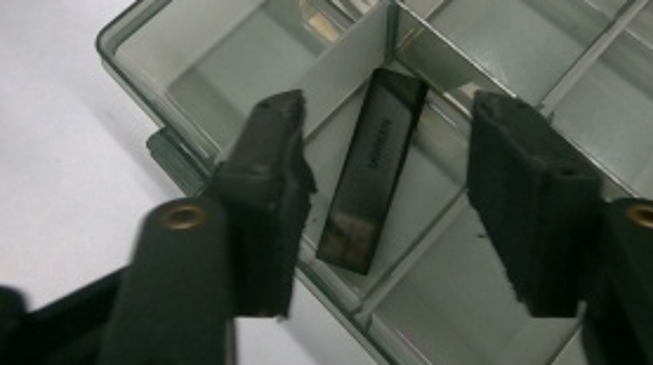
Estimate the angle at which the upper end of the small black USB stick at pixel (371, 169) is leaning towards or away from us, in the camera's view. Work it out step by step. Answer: Ends: upper (402, 73); lower (339, 268)
Axis, lower to upper (right, down, forward): x=0.33, y=-0.94, z=0.11
Result: Away by 10°.
